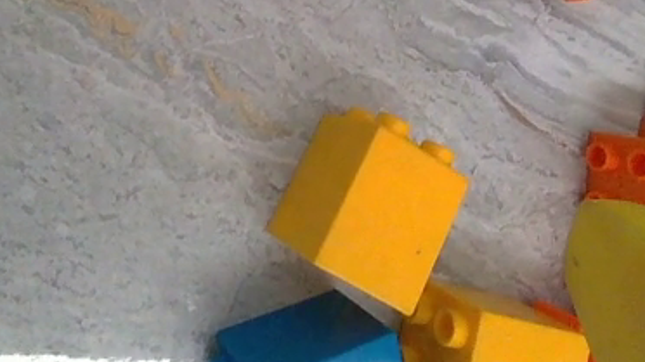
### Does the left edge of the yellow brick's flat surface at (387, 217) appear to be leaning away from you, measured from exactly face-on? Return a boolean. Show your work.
Normal (right, down, forward): x=0.43, y=0.17, z=-0.89
Result: false

